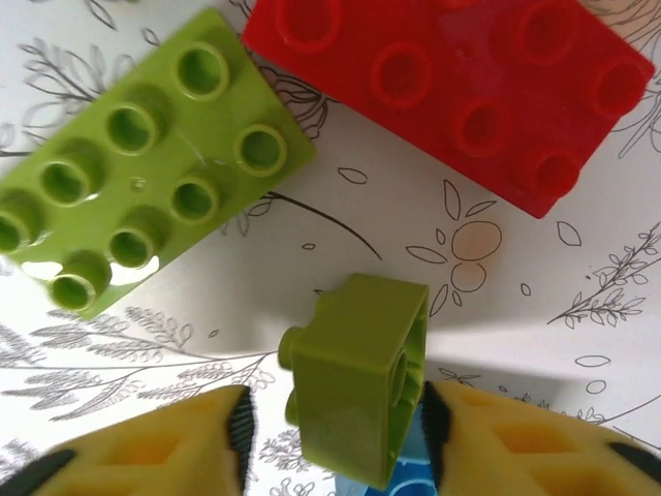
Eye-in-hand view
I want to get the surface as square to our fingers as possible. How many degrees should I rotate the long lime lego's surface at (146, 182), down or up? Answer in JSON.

{"turn": "down", "degrees": 2}

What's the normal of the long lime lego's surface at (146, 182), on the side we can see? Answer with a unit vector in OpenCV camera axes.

(0.07, 0.40, -0.91)

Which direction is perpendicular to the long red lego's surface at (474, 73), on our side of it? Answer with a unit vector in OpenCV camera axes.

(0.07, 0.40, -0.92)

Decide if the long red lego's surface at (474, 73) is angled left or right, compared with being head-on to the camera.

right

